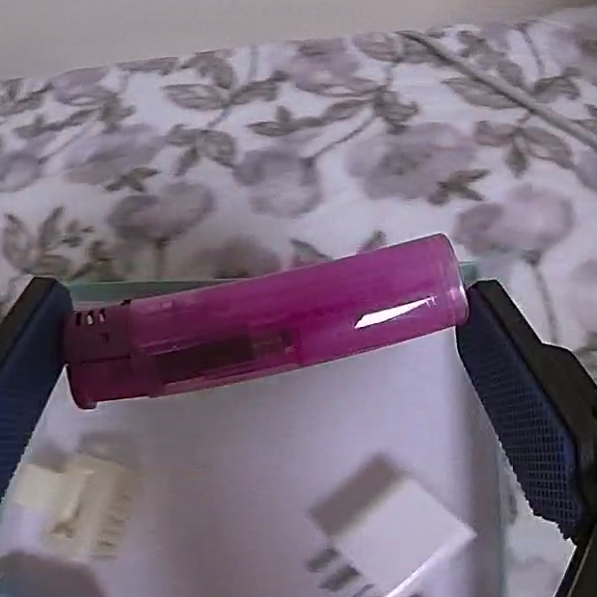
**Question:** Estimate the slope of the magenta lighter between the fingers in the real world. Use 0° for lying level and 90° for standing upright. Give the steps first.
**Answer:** Ends: left 64,365; right 461,273
Axis, right to left (right, down, forward): [-0.97, 0.24, -0.03]
Up: [-0.20, -0.48, -0.85]
Result: 6°.

